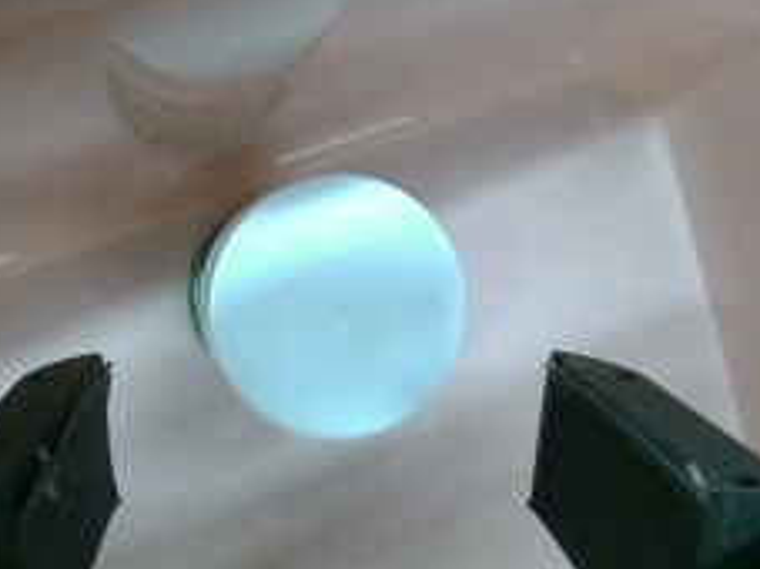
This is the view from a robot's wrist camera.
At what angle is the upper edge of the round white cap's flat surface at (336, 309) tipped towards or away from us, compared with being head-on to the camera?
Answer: 2 degrees towards us
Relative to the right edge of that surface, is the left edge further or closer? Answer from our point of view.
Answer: Closer
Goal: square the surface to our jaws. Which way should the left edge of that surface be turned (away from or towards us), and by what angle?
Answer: Turn it 7 degrees away from us
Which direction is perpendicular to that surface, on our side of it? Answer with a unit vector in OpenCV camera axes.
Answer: (0.29, 0.00, -0.96)
